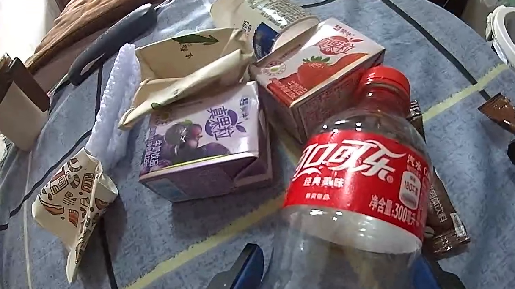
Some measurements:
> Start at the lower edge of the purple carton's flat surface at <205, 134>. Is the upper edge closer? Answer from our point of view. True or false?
False.
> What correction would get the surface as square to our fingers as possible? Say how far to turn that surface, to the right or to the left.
0 deg.
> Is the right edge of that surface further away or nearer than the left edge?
Nearer.
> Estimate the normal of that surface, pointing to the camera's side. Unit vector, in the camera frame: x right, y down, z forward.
x=-0.24, y=-0.55, z=-0.80
